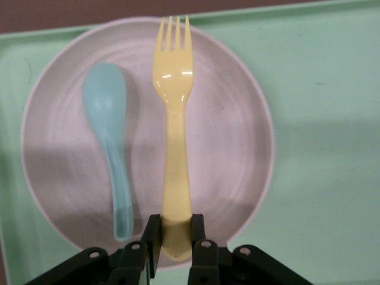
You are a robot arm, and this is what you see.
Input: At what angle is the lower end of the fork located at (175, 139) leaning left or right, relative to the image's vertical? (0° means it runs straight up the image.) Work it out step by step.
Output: Ends: lower (178, 261); upper (172, 16)
Result: 1 degree right.
